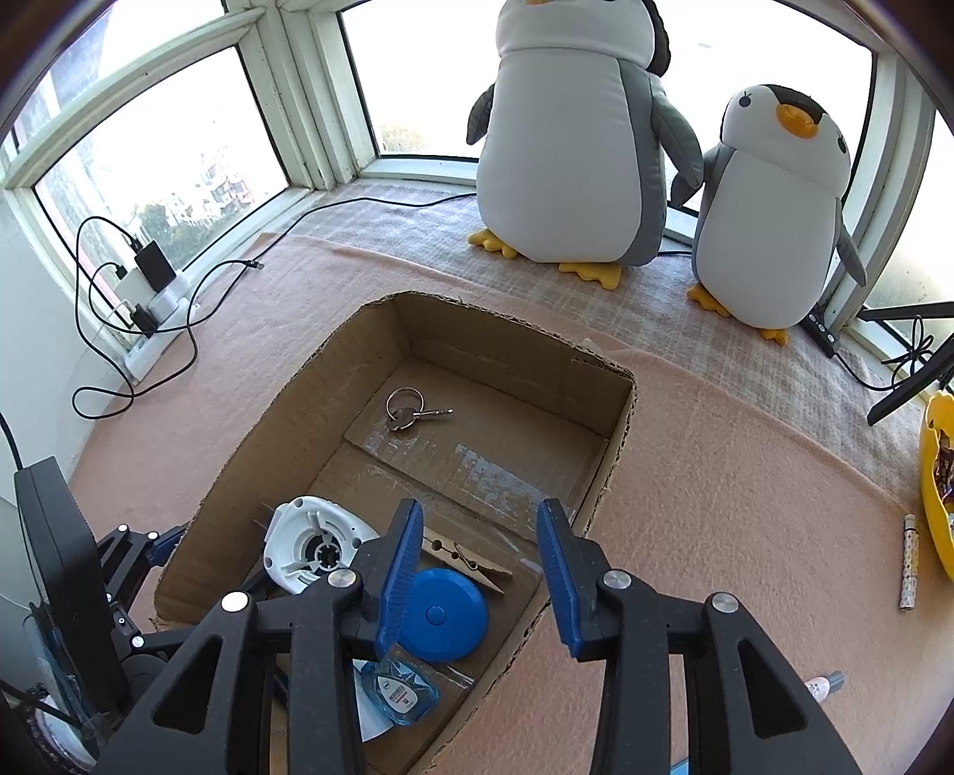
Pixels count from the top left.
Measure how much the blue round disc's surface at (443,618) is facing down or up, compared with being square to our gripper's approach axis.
45 deg up
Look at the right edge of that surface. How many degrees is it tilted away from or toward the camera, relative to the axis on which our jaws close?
7 deg toward
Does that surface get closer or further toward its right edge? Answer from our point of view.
closer
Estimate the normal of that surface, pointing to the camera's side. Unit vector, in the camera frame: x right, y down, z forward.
x=-0.13, y=-0.56, z=-0.82
